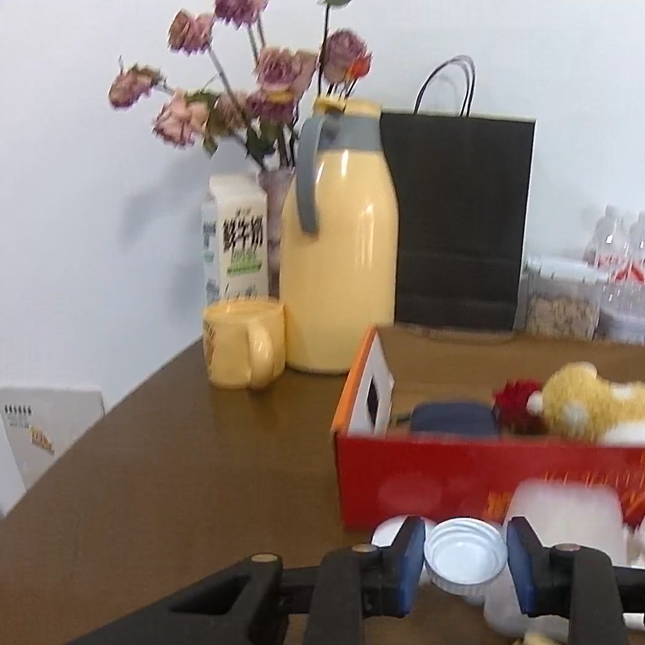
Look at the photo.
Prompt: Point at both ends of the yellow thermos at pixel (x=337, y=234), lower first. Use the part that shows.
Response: (x=331, y=374) and (x=352, y=97)

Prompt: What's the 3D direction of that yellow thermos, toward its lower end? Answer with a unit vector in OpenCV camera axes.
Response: [-0.02, 0.98, 0.20]

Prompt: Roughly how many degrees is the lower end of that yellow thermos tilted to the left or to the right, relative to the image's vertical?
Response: To the left by 4 deg.

